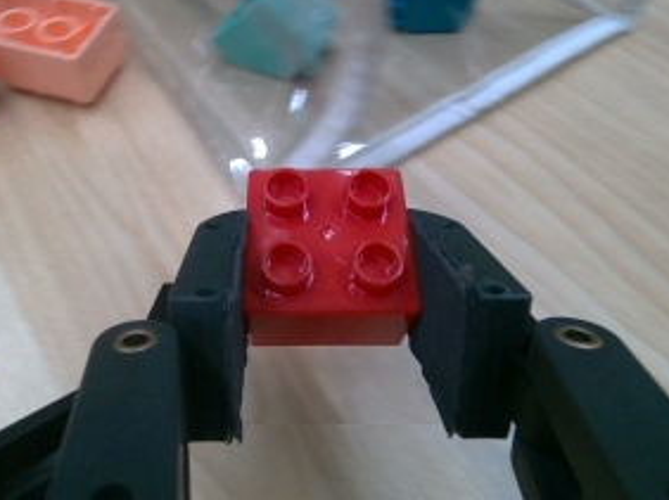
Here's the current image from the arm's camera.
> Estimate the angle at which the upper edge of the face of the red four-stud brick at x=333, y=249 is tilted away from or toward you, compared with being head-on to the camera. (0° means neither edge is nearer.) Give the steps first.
Normal (right, down, forward): x=0.07, y=-0.48, z=-0.88
Result: 28° away.
